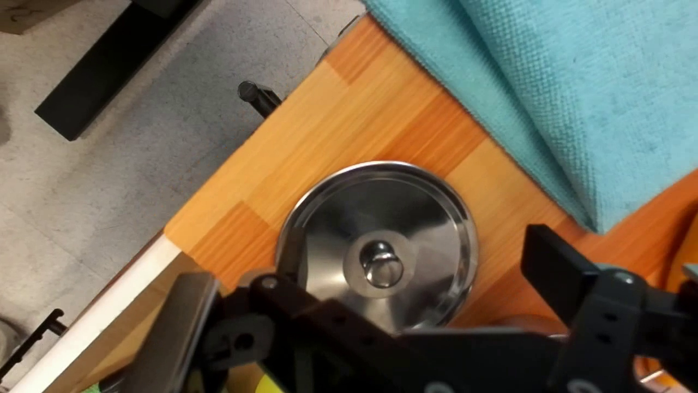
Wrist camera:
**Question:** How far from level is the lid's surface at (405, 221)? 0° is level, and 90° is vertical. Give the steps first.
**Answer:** Normal (right, down, forward): [0.09, 0.21, -0.97]
Up: [0.09, 0.24, -0.97]
Result: 1 degree.

